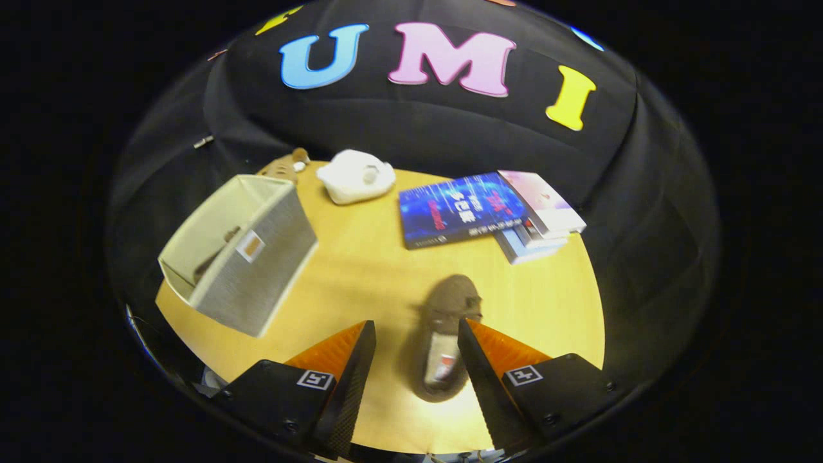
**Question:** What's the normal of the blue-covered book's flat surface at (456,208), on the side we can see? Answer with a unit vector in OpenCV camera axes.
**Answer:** x=-0.21, y=-0.61, z=-0.76

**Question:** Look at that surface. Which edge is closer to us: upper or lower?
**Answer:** lower

